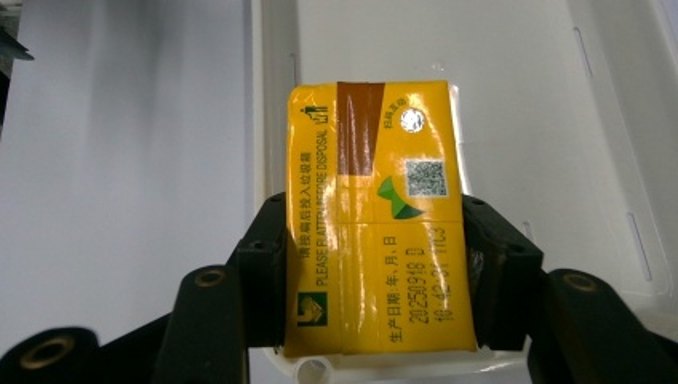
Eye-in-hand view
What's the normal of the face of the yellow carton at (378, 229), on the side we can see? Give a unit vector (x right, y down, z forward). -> [-0.05, -0.18, -0.98]
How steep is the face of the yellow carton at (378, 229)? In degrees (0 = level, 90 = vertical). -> 5 degrees
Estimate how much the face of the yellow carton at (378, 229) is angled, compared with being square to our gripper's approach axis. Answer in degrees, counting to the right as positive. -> -4
